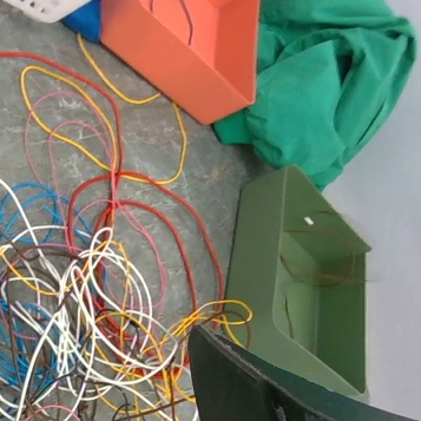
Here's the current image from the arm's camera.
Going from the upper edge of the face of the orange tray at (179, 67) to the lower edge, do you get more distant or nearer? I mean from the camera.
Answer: More distant
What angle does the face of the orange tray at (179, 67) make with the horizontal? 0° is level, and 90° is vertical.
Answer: 87 deg
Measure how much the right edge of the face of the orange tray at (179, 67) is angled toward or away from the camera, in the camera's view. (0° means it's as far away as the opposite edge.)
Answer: Toward by 5 deg
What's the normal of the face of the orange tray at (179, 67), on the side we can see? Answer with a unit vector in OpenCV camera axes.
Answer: x=-0.06, y=0.87, z=-0.49
